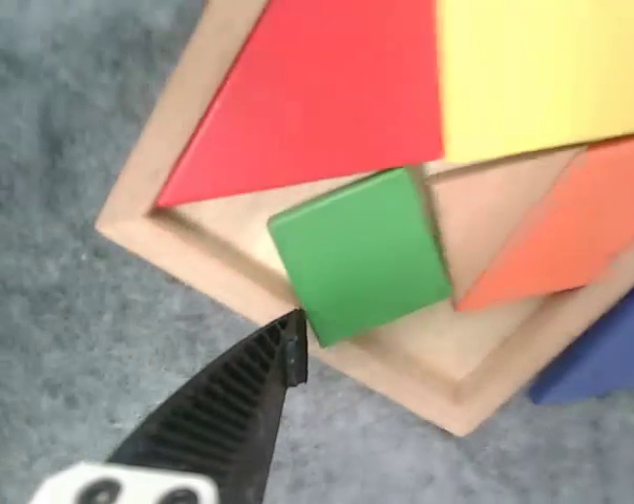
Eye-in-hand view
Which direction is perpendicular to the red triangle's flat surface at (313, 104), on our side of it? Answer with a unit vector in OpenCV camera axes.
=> (-0.02, 0.43, -0.90)
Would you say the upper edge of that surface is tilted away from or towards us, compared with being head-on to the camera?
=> Towards us
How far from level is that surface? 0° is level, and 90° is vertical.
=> 4 deg
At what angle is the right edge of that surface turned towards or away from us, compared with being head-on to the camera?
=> 2 deg towards us
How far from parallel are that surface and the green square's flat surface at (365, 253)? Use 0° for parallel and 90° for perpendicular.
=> 1 deg
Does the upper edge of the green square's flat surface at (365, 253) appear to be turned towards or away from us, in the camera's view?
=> Towards us
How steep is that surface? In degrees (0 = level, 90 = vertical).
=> 4 deg
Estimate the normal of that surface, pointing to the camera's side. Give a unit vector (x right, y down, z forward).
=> (-0.03, 0.40, -0.91)
